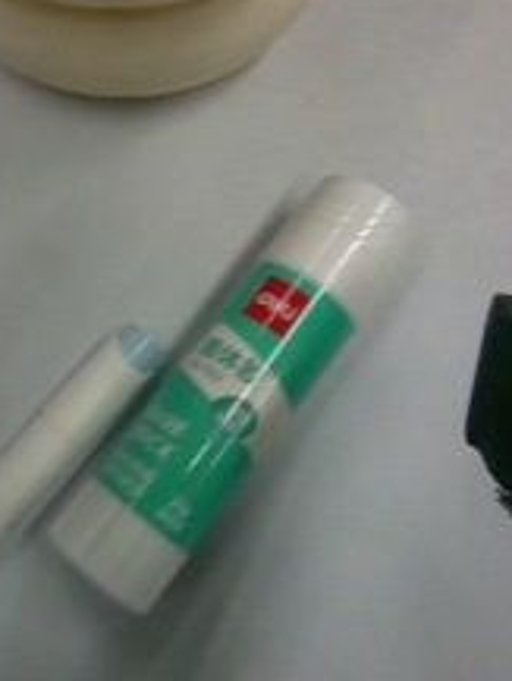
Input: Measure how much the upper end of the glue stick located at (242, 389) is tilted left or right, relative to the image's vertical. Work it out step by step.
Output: Ends: upper (391, 196); lower (93, 581)
Result: right by 38 deg
